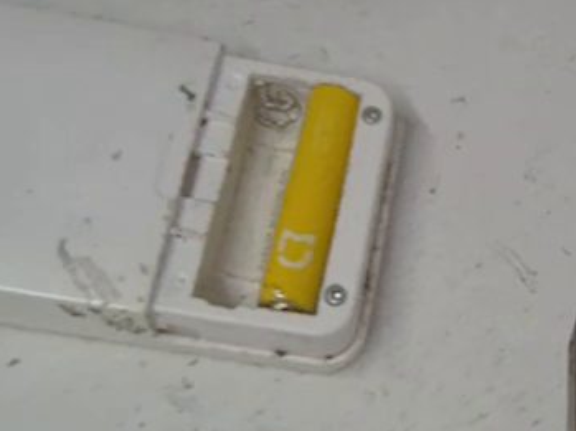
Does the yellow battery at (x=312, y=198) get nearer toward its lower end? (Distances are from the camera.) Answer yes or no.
yes
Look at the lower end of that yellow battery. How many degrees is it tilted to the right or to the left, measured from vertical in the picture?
13 deg left
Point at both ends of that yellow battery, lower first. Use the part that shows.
(x=285, y=311) and (x=339, y=85)
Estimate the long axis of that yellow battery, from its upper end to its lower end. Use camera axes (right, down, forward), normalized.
[-0.23, 0.87, -0.43]
